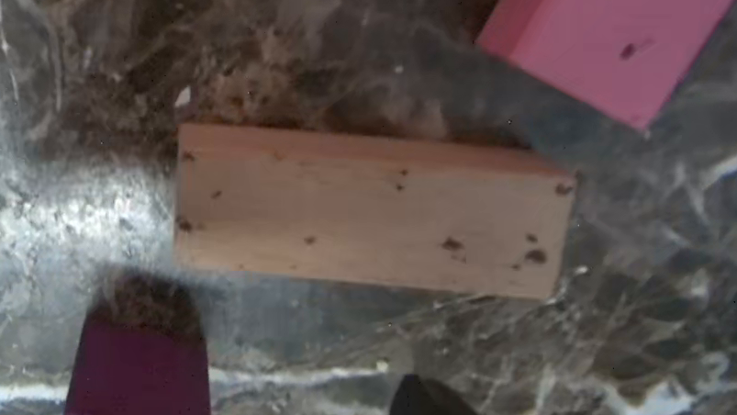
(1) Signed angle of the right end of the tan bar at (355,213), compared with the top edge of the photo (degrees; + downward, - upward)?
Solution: 6
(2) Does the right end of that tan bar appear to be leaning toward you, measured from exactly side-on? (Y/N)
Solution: N
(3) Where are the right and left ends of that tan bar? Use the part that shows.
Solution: (580,237) and (173,193)
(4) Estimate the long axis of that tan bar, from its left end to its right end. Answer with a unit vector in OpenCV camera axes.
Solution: x=0.94, y=0.06, z=0.33
